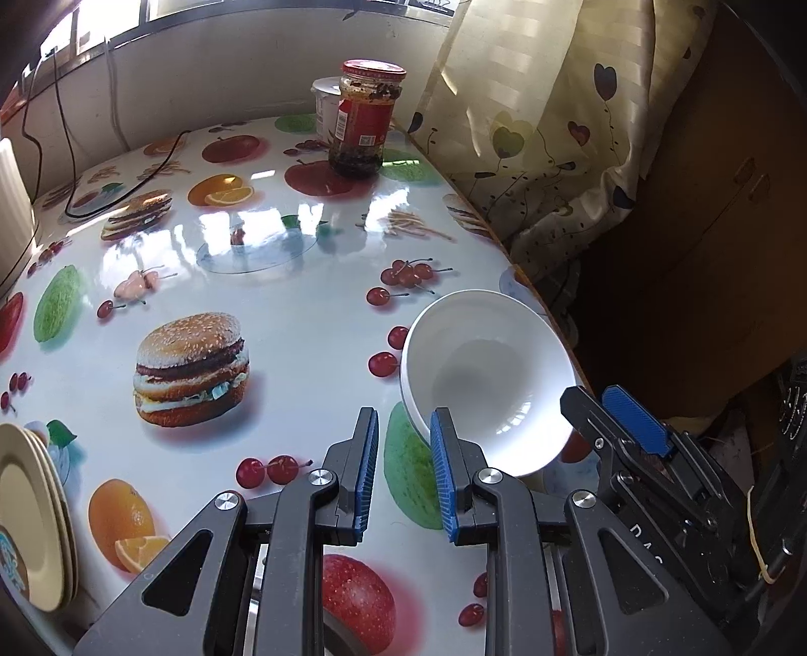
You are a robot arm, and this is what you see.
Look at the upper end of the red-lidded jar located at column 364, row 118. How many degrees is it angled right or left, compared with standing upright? 1 deg left
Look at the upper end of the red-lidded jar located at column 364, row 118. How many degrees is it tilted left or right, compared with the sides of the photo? 10 deg right
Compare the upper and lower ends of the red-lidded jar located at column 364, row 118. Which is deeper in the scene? lower
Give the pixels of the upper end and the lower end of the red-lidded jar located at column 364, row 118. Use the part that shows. column 375, row 60 and column 354, row 178
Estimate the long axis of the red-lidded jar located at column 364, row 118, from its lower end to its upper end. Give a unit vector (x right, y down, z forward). [0.22, -0.54, -0.82]
